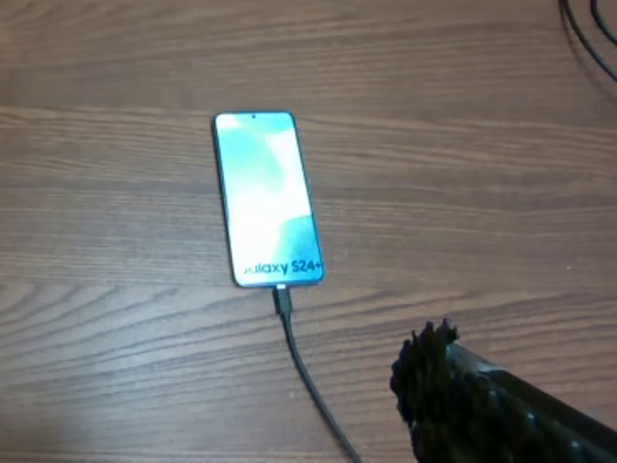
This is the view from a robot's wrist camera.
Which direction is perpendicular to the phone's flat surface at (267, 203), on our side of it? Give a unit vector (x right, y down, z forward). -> x=0.35, y=-0.28, z=-0.89
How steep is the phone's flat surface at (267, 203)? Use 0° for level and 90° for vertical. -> 1 deg
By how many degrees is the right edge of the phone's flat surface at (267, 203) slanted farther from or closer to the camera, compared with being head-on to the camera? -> farther from the camera by 18 deg
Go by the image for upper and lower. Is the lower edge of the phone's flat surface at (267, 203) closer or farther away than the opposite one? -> closer
